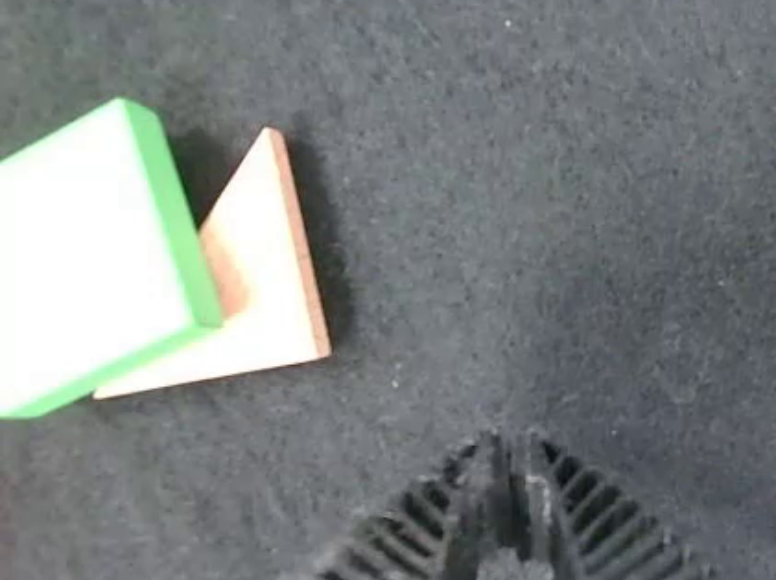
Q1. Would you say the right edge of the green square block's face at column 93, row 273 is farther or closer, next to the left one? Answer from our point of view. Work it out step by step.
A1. Normal (right, down, forward): [-0.40, -0.10, -0.91]
Result: Closer.

